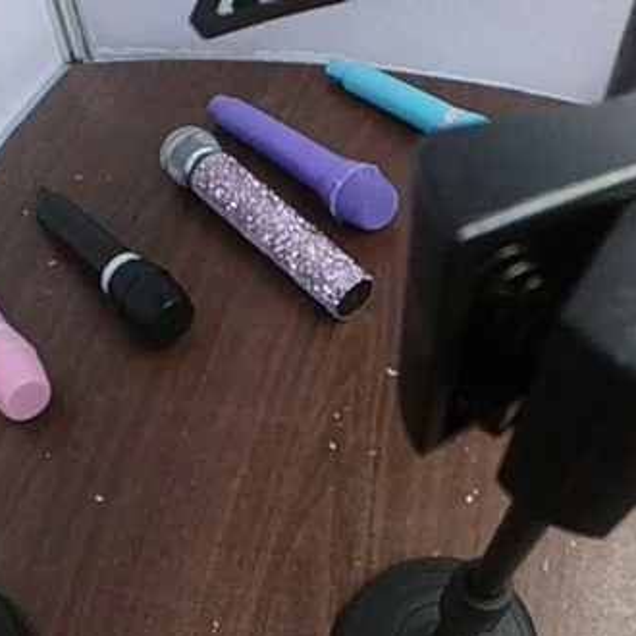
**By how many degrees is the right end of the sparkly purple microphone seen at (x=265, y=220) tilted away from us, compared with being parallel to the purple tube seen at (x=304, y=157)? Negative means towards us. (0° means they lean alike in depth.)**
7

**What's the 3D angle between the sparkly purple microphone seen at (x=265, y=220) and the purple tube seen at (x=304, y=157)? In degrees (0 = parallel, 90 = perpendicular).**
7°

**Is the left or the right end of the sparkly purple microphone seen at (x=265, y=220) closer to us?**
the right end

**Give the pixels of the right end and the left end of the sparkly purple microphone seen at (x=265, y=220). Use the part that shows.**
(x=363, y=305) and (x=166, y=137)

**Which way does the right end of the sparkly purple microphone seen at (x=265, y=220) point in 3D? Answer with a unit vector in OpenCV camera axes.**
x=0.64, y=0.61, z=-0.47

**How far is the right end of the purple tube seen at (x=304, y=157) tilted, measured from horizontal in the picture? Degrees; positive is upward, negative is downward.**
-33

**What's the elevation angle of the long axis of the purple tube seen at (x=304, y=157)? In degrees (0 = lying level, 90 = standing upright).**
4°

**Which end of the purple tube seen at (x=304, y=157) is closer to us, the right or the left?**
the right end

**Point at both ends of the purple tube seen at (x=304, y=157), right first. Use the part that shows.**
(x=394, y=218) and (x=212, y=100)

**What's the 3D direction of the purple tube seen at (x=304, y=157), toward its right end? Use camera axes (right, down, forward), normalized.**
x=0.61, y=0.55, z=-0.57

